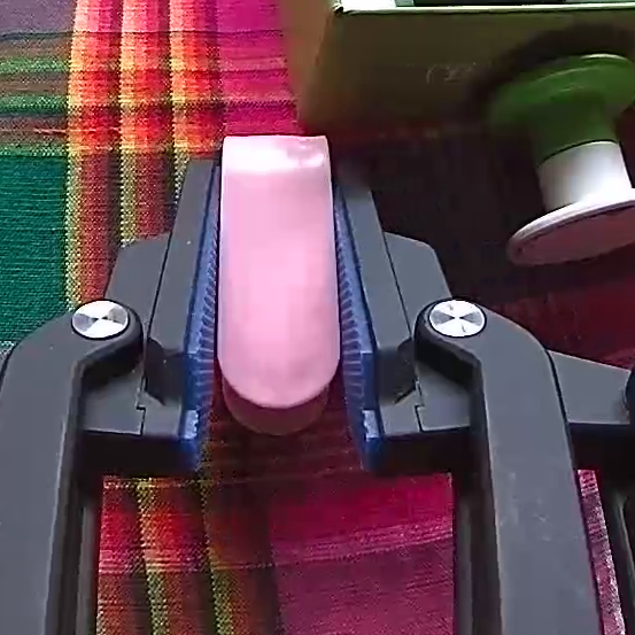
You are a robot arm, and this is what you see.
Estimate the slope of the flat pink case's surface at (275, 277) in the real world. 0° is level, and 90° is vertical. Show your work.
Normal (right, down, forward): [0.07, -0.27, -0.96]
Up: [0.18, -0.22, -0.96]
Result: 7 deg.
